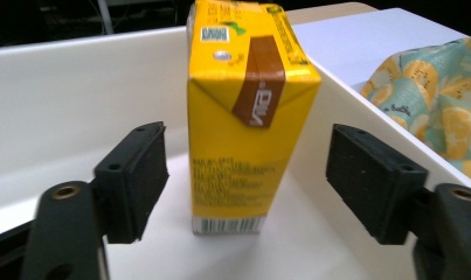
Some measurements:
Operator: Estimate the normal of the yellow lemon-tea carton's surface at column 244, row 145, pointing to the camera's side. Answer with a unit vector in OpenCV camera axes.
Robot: [0.05, 0.66, -0.75]
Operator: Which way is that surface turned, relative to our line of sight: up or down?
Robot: Down.
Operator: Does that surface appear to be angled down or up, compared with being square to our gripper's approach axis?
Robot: Down.
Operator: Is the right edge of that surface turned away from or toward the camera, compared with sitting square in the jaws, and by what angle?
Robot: 2° away.
